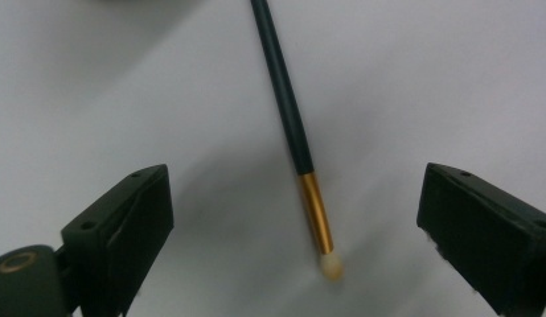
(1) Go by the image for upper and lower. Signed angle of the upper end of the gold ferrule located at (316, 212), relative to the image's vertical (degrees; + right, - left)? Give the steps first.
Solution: Ends: upper (306, 173); lower (327, 253)
Result: -14
